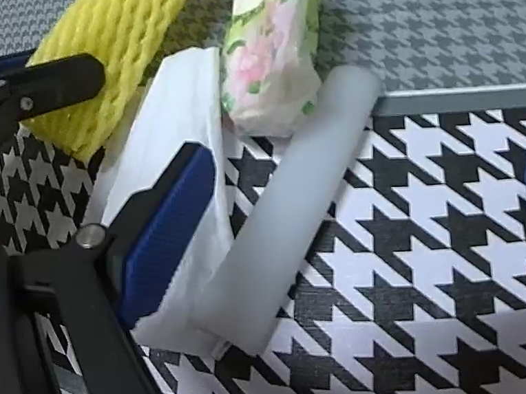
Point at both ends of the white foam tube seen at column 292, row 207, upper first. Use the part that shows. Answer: column 362, row 66 and column 222, row 345
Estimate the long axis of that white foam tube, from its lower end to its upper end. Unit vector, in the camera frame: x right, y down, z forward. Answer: (0.46, -0.87, 0.15)
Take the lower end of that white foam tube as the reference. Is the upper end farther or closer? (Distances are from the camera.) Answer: Farther
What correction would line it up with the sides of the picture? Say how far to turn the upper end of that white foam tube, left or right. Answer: Turn it 27° left
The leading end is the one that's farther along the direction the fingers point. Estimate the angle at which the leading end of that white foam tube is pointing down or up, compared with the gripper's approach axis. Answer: 37° up
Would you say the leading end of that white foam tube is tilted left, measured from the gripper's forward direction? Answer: No
